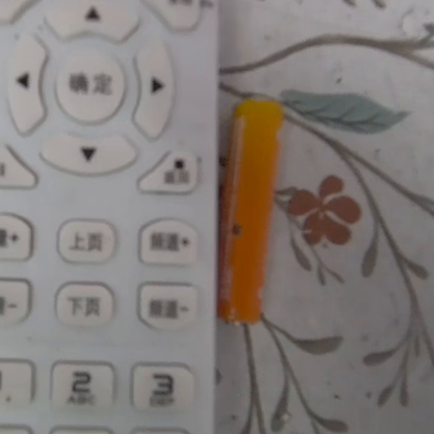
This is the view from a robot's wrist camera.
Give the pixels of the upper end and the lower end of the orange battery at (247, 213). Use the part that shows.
(258, 100) and (235, 323)
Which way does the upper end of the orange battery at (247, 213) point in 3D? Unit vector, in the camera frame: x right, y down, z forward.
(0.10, -0.99, 0.13)
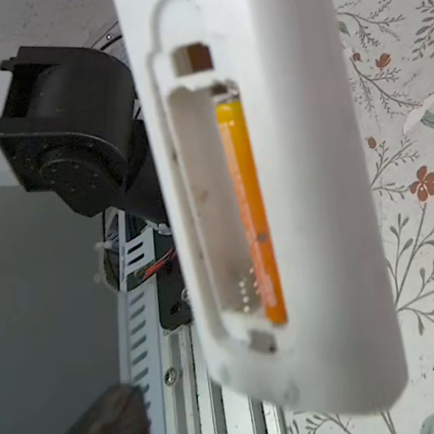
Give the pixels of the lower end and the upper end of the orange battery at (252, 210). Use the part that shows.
(277, 325) and (228, 100)
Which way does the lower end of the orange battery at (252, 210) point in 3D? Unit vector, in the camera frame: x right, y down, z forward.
(0.24, 0.93, 0.28)
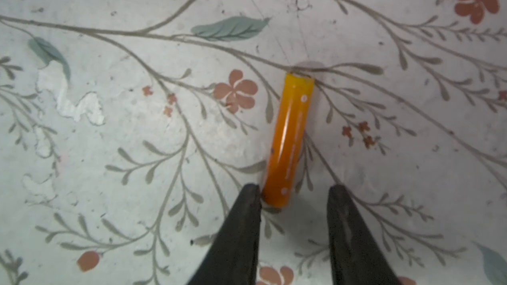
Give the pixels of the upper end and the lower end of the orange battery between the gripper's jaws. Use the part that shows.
(300, 75) and (275, 206)
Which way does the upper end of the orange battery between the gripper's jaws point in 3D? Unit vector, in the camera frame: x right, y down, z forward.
(0.16, -0.90, -0.39)
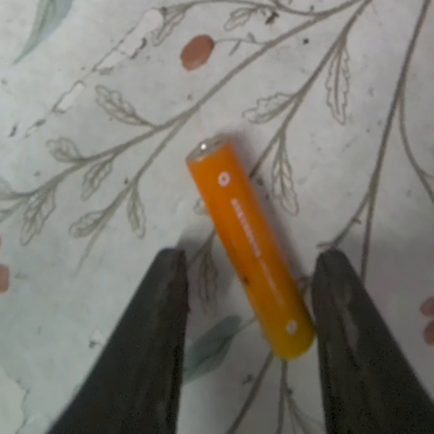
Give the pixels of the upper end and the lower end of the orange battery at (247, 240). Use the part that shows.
(202, 142) and (300, 354)
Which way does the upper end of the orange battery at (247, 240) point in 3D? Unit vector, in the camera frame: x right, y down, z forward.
(-0.45, -0.84, -0.30)
